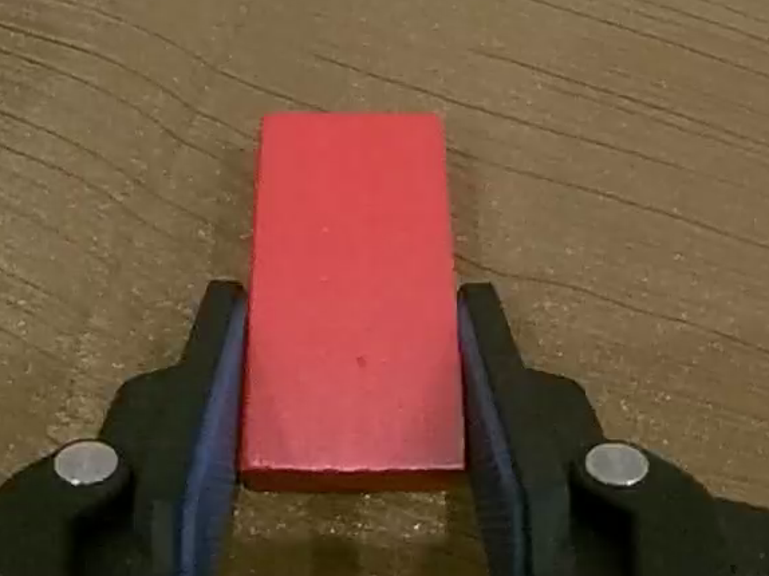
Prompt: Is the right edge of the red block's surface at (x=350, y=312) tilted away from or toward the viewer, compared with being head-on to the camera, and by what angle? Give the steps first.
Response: Normal (right, down, forward): [0.04, -0.41, -0.91]
Result: 0 degrees

